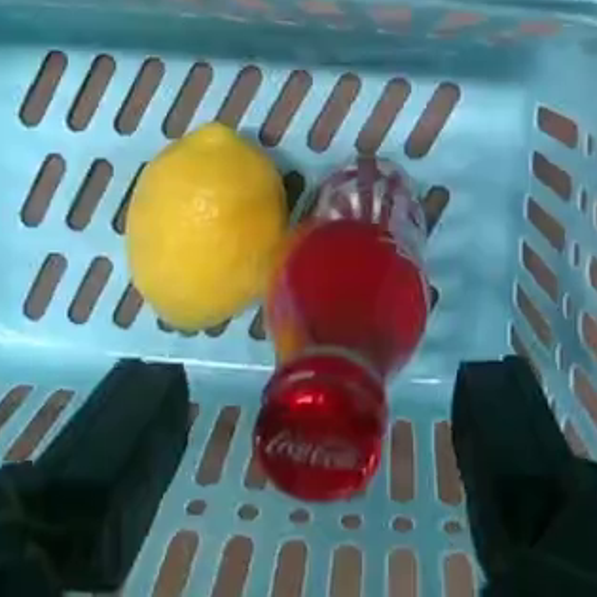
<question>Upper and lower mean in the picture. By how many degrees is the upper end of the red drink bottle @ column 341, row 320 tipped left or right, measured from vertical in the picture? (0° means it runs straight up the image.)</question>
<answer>Right by 10°.</answer>
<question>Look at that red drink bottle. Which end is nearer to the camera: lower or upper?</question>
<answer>Lower.</answer>
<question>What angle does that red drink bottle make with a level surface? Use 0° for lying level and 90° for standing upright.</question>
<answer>80°.</answer>
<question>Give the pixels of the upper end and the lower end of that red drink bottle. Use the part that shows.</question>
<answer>column 371, row 158 and column 308, row 499</answer>
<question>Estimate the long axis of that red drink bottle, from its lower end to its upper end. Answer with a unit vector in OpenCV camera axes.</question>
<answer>x=0.15, y=-0.52, z=0.84</answer>
